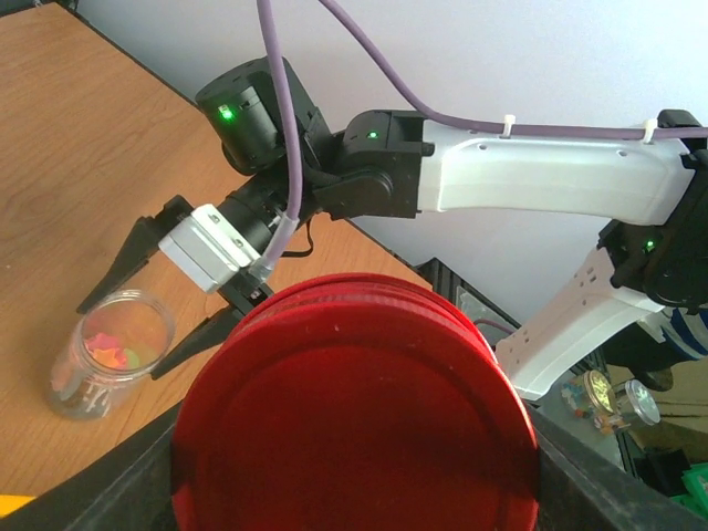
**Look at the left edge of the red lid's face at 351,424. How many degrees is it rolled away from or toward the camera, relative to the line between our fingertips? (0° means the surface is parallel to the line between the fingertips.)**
4° away from the camera.

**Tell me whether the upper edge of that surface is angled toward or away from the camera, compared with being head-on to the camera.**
Toward the camera.

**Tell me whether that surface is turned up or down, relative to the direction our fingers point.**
Up.

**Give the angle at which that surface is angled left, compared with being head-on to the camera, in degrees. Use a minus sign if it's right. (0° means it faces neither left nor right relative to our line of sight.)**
5

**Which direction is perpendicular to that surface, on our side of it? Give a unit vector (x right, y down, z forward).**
(-0.06, 0.16, -0.99)

